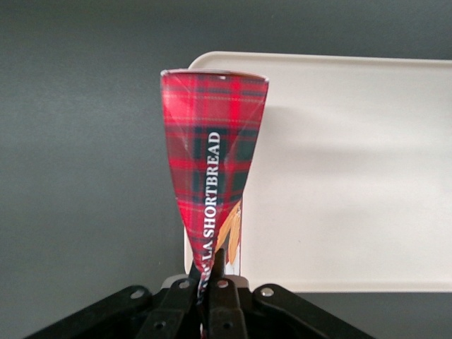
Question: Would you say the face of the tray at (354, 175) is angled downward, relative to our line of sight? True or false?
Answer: True

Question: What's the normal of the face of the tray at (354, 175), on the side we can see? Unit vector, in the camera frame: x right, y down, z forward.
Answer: x=0.03, y=0.17, z=-0.98

